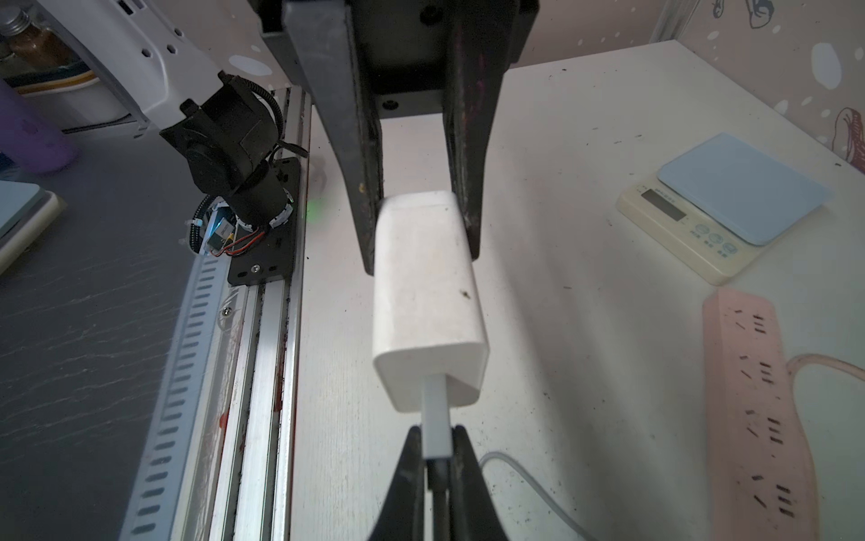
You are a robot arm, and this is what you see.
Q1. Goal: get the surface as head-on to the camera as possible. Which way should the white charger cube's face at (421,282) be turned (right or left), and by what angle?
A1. Turn it right by 3 degrees

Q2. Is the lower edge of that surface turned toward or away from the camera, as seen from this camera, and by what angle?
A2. Toward by 34 degrees

